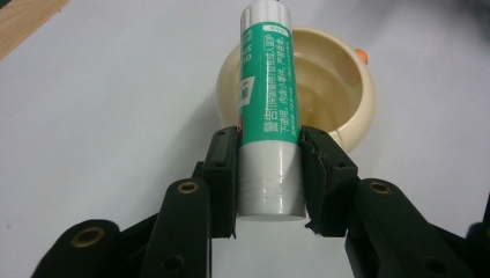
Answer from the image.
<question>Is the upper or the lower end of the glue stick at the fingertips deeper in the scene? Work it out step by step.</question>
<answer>Ends: upper <266, 0>; lower <270, 220>
Axis, lower to upper (right, down, forward): x=0.01, y=-0.94, z=0.33
Result: the upper end</answer>
